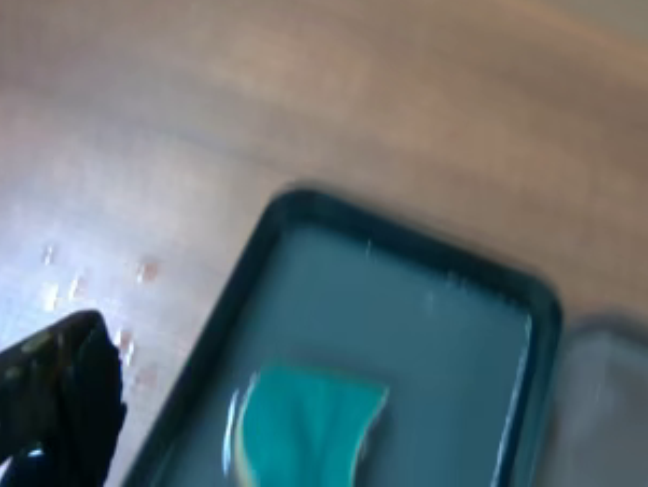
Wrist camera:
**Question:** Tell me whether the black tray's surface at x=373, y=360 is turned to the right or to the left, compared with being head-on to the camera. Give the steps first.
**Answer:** Normal (right, down, forward): [0.09, -0.39, -0.92]
Result: right

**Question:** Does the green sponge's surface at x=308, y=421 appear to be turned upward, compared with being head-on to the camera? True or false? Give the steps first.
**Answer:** Normal (right, down, forward): [0.08, -0.36, -0.93]
Result: true

